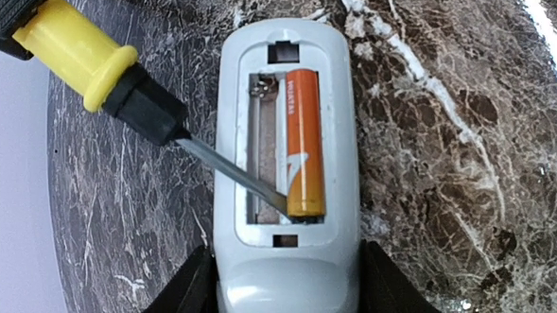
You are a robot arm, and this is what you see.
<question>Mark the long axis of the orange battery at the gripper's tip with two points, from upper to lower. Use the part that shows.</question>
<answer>302,69 and 306,218</answer>
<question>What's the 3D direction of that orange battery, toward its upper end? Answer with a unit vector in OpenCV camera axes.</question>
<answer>[0.00, -0.98, 0.20]</answer>
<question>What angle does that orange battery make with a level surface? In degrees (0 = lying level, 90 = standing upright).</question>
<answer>9 degrees</answer>
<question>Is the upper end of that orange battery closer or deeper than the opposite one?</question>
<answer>deeper</answer>
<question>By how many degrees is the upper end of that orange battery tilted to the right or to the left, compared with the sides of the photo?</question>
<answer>2 degrees to the left</answer>
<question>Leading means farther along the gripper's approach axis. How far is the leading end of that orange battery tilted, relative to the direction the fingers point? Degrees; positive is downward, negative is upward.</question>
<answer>-43</answer>
